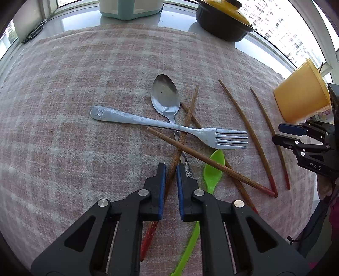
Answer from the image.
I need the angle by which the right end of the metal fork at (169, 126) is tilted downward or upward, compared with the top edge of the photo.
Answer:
13° down
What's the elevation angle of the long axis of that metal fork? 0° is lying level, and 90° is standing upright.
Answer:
5°
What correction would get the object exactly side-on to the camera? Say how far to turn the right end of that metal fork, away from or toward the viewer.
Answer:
turn it 5° toward the viewer
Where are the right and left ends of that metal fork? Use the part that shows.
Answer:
(247, 145) and (90, 110)
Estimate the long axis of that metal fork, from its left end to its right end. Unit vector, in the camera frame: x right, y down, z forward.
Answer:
(0.97, 0.21, 0.08)
